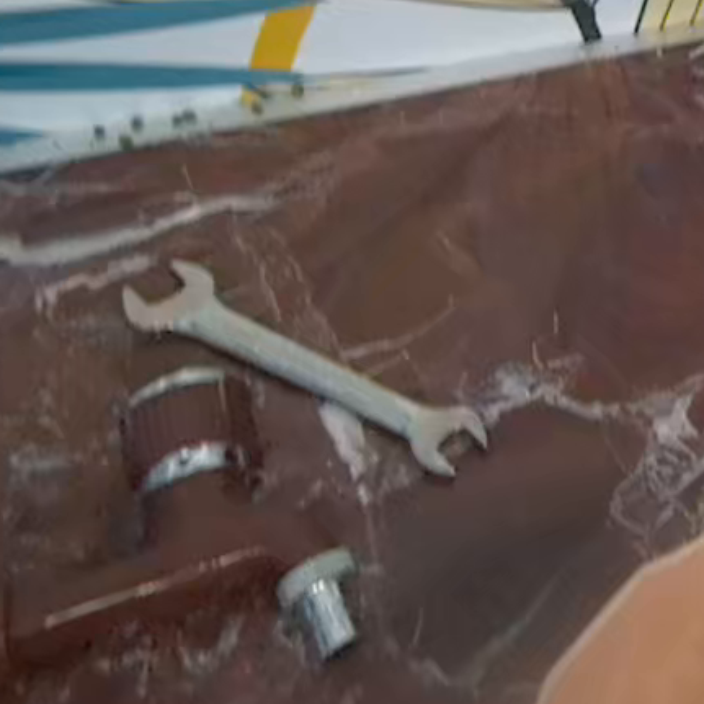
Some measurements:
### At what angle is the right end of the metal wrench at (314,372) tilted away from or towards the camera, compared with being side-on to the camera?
24 degrees towards.

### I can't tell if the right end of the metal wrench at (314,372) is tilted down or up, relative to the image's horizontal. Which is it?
Down.

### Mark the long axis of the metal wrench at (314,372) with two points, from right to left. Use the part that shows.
(480,455) and (131,280)

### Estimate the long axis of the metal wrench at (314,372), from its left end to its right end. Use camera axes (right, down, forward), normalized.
x=0.80, y=0.46, z=-0.38

